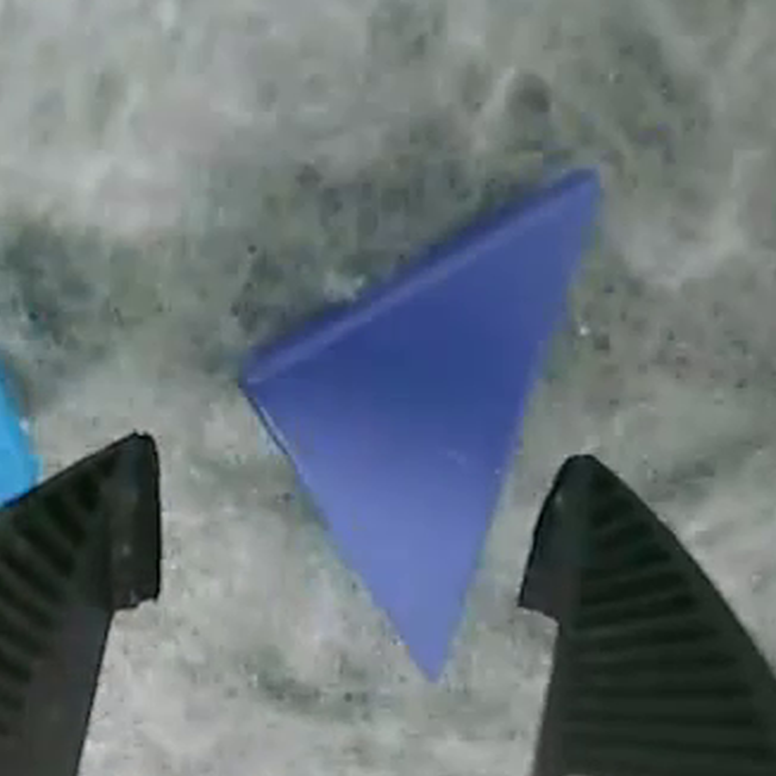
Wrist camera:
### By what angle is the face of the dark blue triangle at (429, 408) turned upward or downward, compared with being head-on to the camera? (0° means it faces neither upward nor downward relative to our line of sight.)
Down by 19 deg

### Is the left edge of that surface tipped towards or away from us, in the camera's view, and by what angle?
Towards by 7 deg

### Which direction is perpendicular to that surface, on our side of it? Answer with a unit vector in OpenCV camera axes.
(0.08, 0.30, -0.95)

